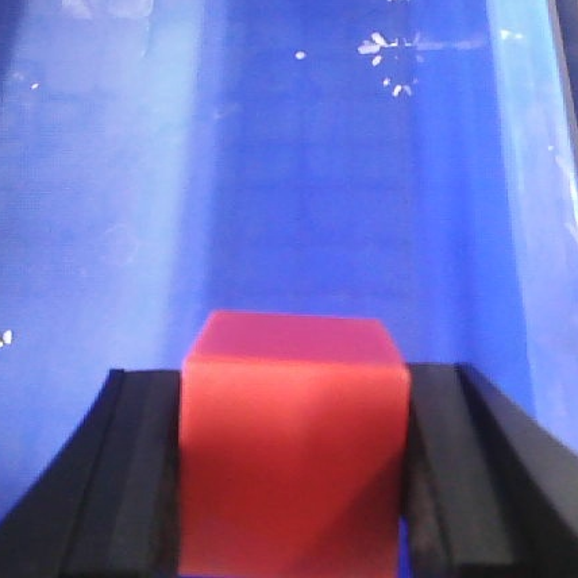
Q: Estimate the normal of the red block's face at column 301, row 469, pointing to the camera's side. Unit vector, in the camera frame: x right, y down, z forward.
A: x=0.05, y=0.27, z=-0.96
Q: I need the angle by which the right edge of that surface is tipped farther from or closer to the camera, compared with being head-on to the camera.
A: 4° farther
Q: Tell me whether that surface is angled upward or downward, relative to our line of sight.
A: Down
